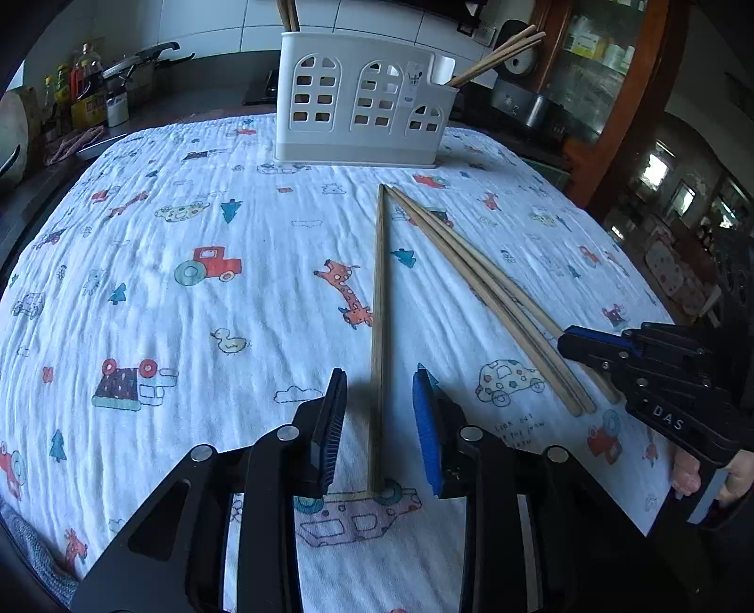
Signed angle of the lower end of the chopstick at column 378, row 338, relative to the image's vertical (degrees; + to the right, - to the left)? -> -1
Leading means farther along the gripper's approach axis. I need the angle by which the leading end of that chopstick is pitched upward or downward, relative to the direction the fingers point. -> up by 36°
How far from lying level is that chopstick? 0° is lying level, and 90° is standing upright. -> 2°
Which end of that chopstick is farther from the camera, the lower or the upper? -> upper
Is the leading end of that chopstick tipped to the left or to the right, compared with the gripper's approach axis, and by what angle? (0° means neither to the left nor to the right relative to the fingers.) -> right by 1°
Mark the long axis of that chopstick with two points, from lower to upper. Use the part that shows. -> column 374, row 492 and column 382, row 184
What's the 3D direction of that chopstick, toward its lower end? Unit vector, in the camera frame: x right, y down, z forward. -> (-0.02, 0.79, -0.62)
